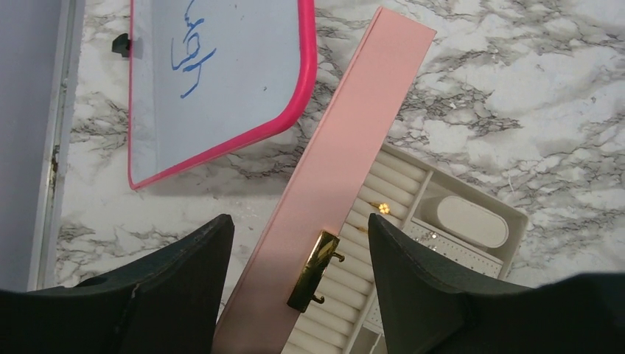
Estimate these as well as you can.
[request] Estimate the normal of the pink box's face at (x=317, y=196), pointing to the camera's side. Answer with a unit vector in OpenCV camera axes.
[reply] (0.09, -0.05, -0.99)
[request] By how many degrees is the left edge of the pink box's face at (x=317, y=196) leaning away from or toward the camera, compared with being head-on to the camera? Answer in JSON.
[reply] {"direction": "toward", "degrees": 6}
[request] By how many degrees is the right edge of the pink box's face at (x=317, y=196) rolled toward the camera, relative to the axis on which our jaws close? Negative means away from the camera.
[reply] -5
